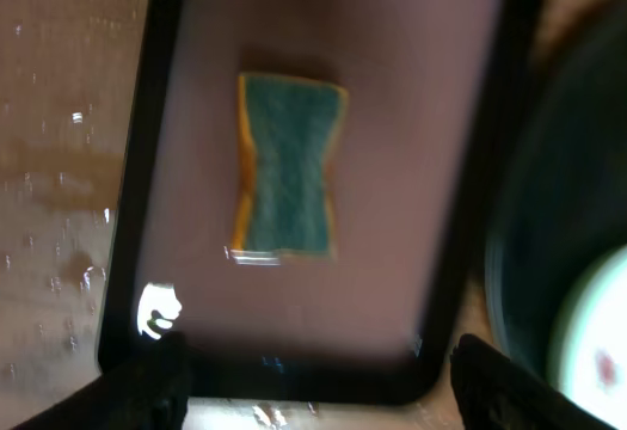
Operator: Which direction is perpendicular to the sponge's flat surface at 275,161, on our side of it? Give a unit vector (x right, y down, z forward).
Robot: x=0.15, y=0.20, z=-0.97
